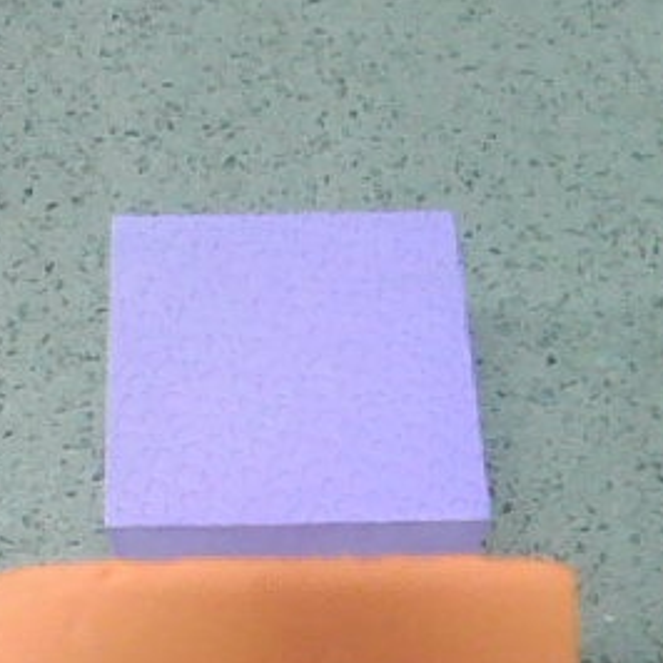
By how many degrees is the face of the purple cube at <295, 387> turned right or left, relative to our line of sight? 1° right
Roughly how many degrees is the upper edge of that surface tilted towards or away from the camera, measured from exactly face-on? 33° away
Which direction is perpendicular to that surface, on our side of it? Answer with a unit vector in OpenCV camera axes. [0.04, -0.58, -0.82]
